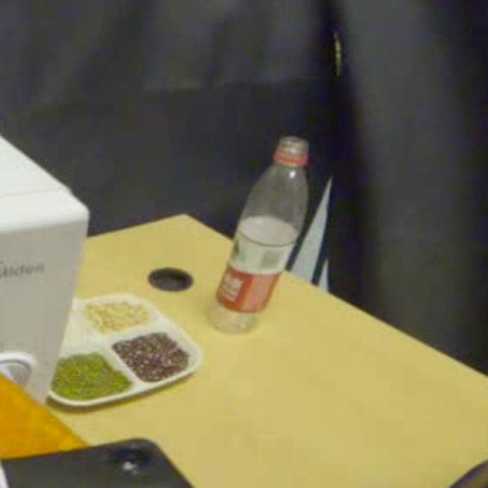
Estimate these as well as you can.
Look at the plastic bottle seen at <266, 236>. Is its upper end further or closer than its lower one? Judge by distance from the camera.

closer

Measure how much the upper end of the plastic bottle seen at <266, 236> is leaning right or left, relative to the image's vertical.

right by 21°

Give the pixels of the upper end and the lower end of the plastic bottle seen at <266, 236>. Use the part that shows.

<297, 138> and <224, 331>

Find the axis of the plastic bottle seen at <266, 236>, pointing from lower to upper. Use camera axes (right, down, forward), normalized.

[0.28, -0.89, -0.36]

